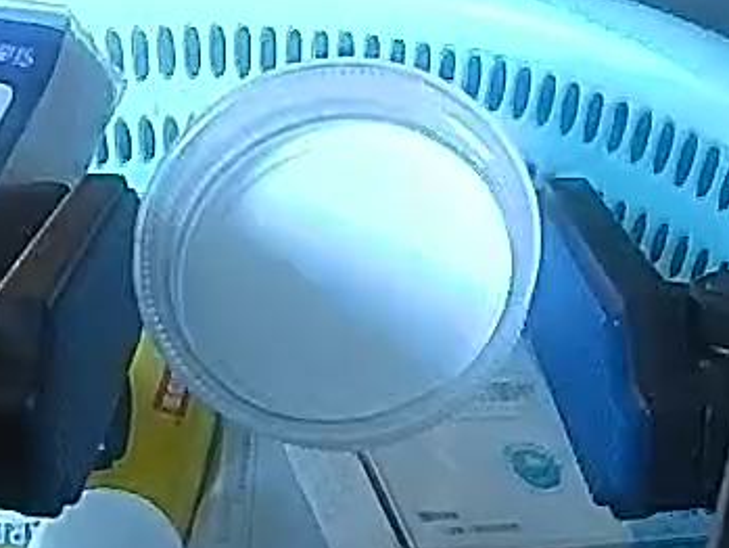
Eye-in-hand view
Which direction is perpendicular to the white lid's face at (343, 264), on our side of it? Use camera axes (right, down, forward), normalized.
[-0.13, -0.03, -0.99]
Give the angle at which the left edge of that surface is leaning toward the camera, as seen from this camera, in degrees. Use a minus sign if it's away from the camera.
-8
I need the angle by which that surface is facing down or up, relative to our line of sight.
2 degrees up
